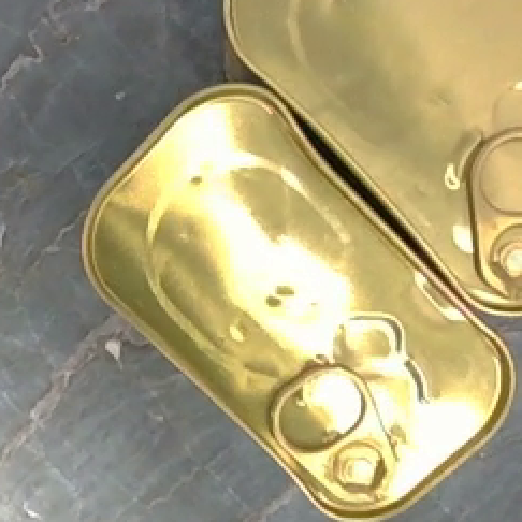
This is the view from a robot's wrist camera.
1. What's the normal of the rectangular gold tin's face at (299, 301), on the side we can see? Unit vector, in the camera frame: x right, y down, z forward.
x=0.08, y=0.05, z=-1.00
